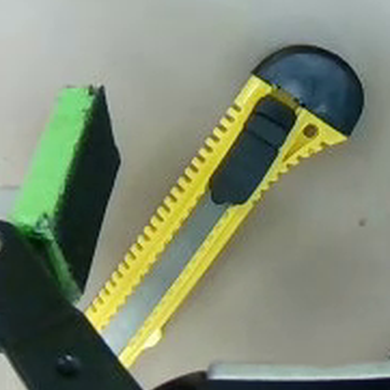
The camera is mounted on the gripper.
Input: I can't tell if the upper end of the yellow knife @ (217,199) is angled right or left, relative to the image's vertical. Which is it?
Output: Right
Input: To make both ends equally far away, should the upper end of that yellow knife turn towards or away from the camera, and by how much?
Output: Turn it 18° away from the camera
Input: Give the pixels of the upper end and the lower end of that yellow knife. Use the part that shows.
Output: (332,51) and (99,344)
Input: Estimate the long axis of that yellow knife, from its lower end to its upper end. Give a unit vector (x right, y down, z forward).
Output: x=0.58, y=-0.76, z=-0.30
